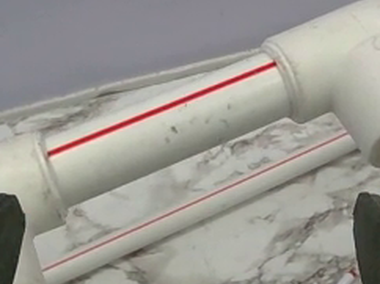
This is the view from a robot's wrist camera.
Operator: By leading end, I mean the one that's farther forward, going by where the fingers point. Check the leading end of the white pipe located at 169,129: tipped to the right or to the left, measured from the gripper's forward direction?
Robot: to the right
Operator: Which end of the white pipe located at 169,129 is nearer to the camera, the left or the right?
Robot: the left end
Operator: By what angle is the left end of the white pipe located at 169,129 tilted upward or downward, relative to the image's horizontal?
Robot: 21° downward
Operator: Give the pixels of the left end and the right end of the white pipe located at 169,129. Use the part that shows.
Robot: 52,175 and 284,84
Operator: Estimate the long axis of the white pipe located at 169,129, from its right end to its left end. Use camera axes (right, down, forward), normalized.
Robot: [-0.91, 0.37, -0.18]
